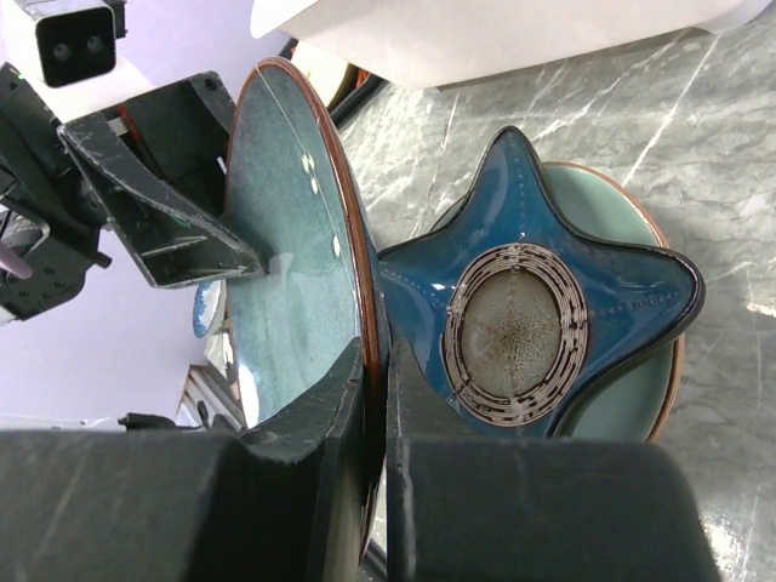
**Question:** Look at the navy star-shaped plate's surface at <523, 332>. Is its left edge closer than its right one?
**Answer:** no

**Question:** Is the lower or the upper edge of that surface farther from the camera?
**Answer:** upper

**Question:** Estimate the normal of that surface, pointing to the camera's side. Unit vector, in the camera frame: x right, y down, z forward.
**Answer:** x=-0.80, y=-0.18, z=-0.58

